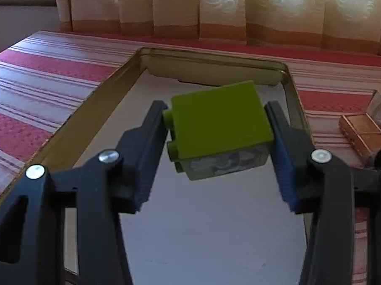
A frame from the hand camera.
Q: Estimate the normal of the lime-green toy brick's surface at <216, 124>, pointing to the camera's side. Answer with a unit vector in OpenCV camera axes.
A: (-0.12, -0.38, -0.92)
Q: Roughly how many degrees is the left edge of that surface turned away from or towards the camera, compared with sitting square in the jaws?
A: away from the camera by 3 degrees
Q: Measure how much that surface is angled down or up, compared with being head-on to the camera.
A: up by 26 degrees
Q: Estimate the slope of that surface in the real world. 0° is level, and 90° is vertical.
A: 27 degrees
